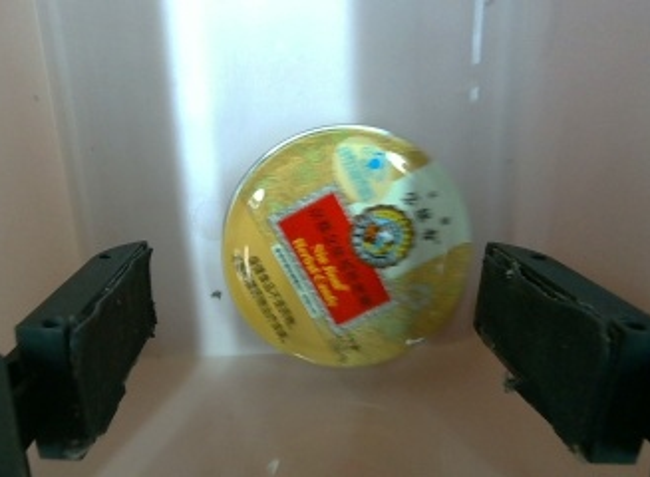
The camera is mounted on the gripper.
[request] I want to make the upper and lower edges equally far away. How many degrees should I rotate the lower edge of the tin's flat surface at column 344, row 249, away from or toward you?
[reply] Turn it 15 degrees toward me
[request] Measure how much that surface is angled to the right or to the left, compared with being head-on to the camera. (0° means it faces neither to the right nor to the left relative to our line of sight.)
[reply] 8 degrees right
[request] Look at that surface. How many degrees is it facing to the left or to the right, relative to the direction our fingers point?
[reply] 2 degrees left
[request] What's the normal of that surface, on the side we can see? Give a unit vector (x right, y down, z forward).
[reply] (0.08, 0.23, -0.97)
